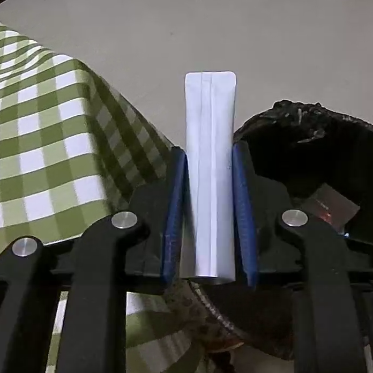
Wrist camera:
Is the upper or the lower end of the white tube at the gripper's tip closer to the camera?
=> lower
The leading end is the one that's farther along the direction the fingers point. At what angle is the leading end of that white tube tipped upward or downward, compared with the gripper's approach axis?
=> 33 deg up
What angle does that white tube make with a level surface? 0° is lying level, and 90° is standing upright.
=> 3 deg
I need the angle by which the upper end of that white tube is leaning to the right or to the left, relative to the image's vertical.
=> 1 deg right
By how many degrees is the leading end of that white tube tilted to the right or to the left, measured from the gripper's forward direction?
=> 1 deg right
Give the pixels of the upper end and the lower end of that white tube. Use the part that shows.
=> (212,71) and (209,282)
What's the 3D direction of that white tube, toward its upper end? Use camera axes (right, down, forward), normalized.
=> [0.05, -0.93, 0.37]
